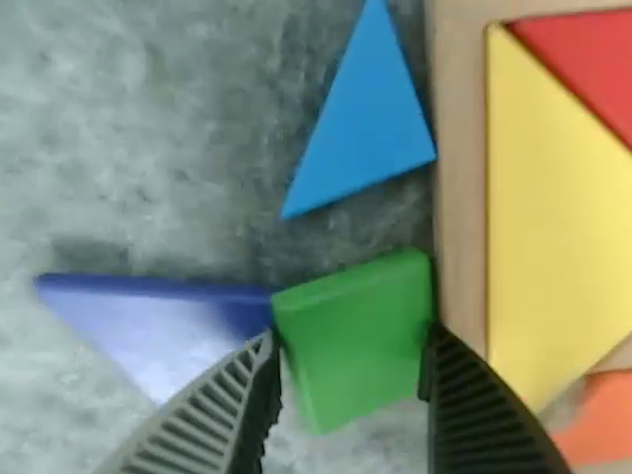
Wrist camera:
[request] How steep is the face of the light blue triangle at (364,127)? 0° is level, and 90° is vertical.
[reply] 2 degrees
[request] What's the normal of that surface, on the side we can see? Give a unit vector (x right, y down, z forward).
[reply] x=-0.04, y=0.24, z=-0.97
